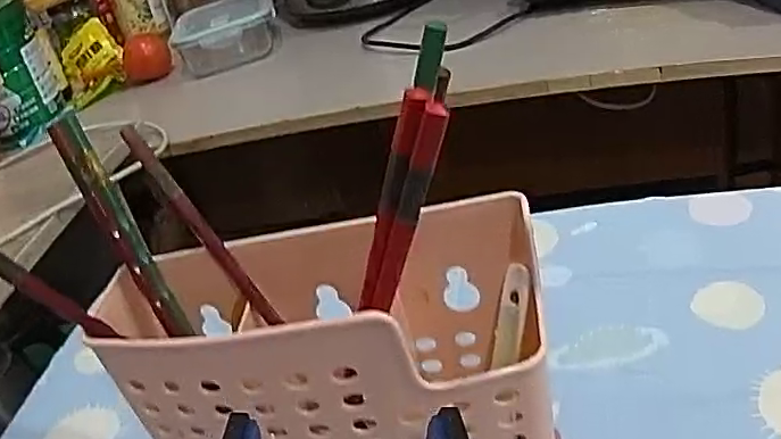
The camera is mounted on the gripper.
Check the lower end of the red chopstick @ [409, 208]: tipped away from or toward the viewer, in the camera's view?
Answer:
Away.
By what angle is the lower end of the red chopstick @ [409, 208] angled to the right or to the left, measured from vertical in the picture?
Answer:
16° left.
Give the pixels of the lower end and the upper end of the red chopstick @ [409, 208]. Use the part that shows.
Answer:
[378, 312] and [439, 104]
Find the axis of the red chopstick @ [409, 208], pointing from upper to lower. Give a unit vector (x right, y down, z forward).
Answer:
[-0.21, 0.77, 0.60]
